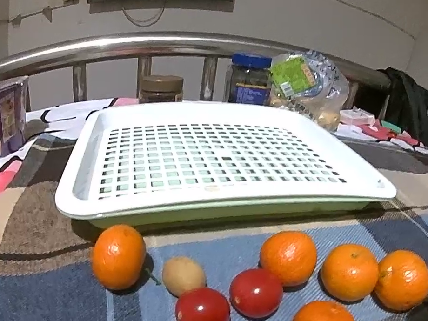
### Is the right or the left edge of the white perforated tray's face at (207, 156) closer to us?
the left edge

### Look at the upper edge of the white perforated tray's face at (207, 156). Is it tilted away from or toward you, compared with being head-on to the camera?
away from me

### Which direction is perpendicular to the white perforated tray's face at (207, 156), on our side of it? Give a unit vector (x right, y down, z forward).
[0.10, -0.89, -0.44]

